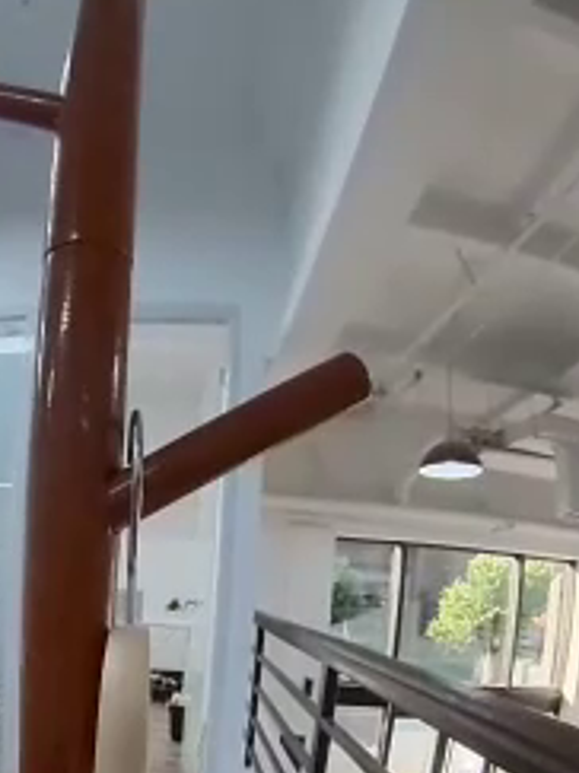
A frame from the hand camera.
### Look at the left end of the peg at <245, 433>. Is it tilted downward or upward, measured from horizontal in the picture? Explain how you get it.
Ends: left <132, 494>; right <367, 371>
Result: Downward

